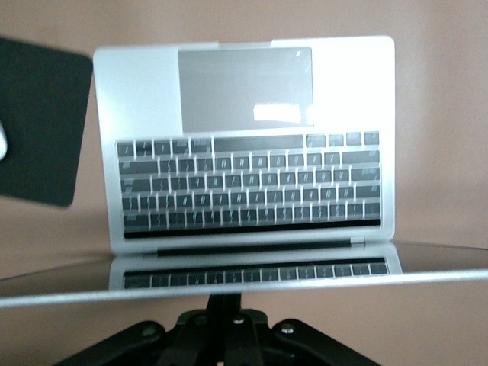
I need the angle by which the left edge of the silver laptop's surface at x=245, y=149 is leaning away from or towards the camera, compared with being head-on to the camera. Towards by 1 degree.
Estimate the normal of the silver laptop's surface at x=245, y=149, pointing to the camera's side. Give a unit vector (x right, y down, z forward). [0.02, 0.07, -1.00]
